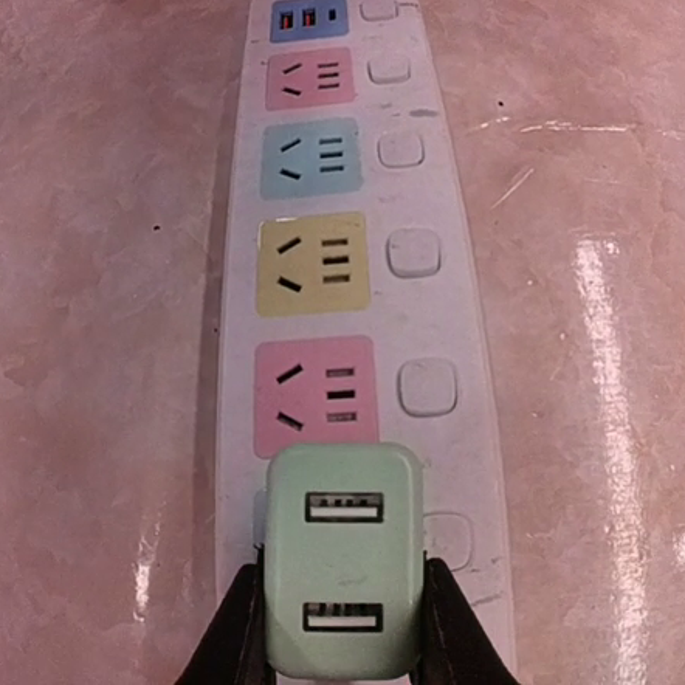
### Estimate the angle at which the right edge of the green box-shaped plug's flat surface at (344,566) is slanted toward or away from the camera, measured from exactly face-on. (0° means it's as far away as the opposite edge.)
0 degrees

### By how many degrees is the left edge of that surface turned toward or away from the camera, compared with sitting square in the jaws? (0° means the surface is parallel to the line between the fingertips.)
1 degree away

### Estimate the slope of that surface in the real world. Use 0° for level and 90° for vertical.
5 degrees

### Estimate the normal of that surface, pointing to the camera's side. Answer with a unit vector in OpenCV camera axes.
(-0.01, -0.34, -0.94)

